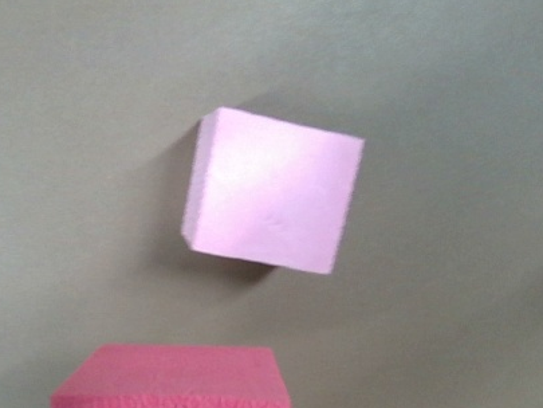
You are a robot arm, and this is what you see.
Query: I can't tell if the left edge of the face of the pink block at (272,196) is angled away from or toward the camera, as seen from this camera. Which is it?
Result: Toward.
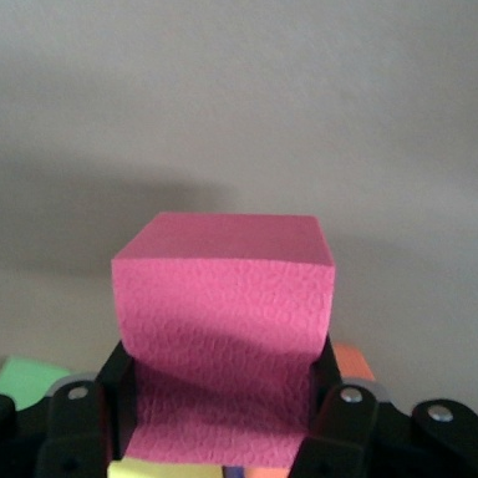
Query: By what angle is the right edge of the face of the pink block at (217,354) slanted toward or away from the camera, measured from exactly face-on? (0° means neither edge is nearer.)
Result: Toward by 7 deg.
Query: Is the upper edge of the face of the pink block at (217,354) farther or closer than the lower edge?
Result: Closer.
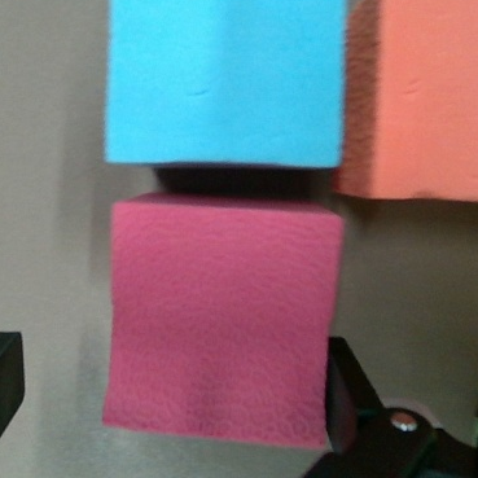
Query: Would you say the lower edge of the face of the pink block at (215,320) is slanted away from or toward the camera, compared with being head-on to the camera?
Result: Away.
